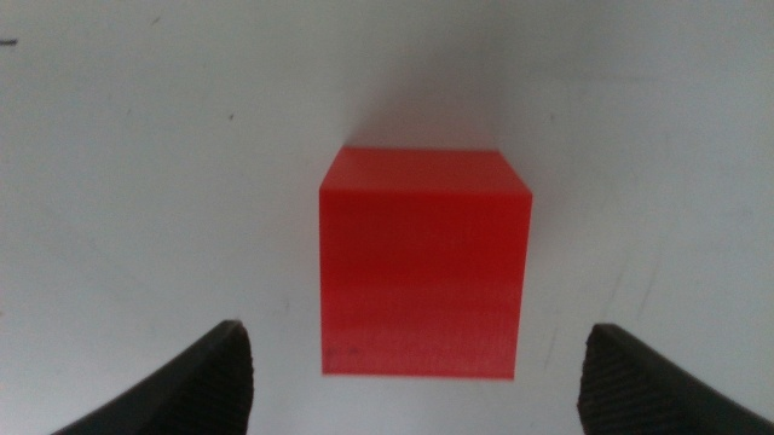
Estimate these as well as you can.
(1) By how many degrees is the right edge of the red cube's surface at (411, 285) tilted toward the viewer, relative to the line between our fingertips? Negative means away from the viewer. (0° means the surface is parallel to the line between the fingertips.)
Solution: 0
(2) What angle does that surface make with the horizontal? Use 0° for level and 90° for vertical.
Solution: 4°.
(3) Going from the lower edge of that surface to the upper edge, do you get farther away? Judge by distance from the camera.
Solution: No.
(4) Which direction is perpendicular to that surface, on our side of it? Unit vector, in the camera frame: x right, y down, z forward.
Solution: [0.00, 0.23, -0.97]
